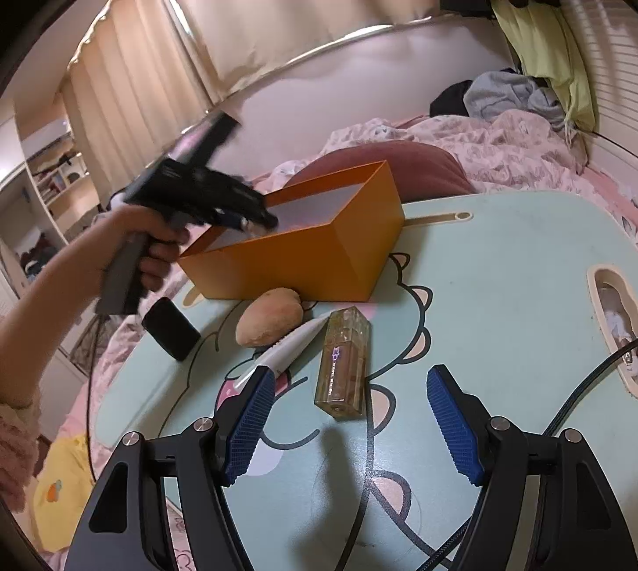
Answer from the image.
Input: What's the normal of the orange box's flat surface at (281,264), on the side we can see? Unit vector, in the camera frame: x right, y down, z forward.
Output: [-0.41, 0.69, -0.60]
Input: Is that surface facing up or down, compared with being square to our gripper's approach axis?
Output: down
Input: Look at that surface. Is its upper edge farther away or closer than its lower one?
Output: closer
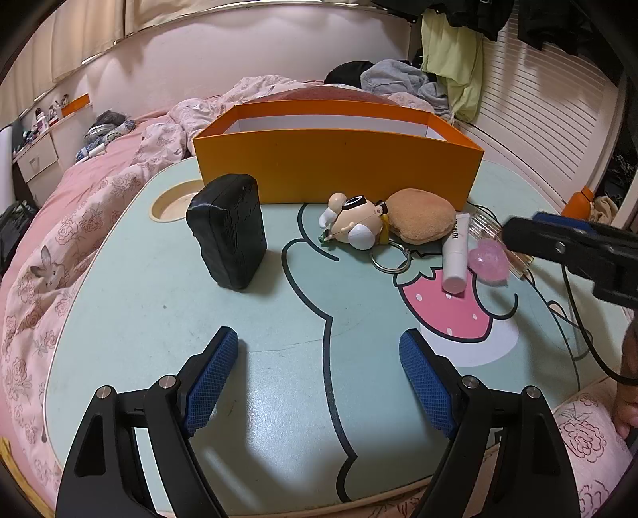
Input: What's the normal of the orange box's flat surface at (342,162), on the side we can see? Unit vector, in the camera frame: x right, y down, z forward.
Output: [0.02, 0.73, -0.68]
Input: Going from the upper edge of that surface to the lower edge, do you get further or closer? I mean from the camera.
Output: further
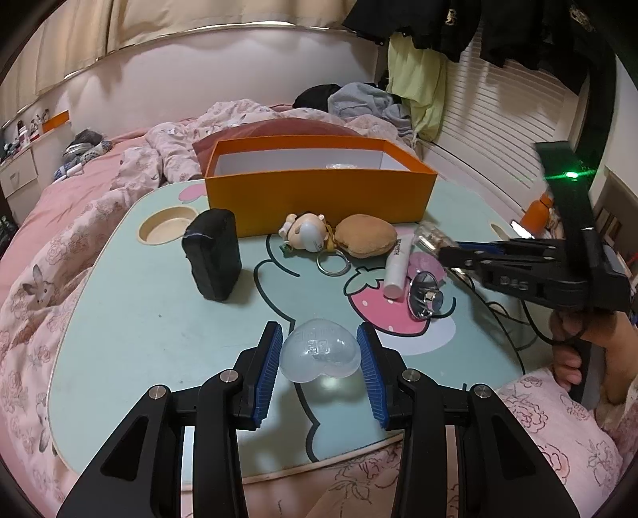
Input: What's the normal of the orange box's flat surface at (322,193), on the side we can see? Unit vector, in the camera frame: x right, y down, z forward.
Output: [0.26, 0.68, -0.68]
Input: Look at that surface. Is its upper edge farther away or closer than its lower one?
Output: closer
